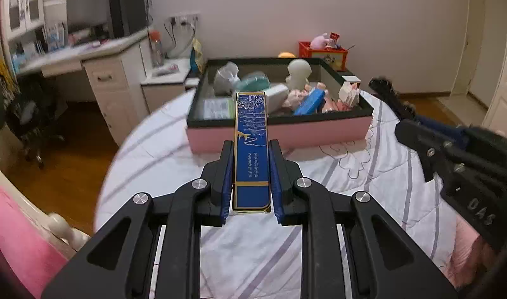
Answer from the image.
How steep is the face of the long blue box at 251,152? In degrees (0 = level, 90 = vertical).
21°

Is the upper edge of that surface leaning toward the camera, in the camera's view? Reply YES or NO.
NO

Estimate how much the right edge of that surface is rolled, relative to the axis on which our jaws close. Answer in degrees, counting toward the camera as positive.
0

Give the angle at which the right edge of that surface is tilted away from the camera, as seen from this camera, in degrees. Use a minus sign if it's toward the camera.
1

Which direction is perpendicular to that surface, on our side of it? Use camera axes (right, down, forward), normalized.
(0.03, -0.40, -0.92)

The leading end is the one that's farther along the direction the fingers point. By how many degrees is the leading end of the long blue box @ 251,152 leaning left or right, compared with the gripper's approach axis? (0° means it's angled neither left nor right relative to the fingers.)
0°

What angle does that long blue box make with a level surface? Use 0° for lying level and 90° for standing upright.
21°

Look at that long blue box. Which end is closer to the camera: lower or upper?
the lower end

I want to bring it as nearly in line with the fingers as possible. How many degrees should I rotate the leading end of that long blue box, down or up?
turn it down by 35°

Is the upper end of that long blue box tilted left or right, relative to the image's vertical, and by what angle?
left by 1°

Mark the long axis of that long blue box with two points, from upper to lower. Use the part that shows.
250,92 and 252,211

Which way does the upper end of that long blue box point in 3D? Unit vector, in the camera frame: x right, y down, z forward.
(-0.02, -0.92, 0.40)

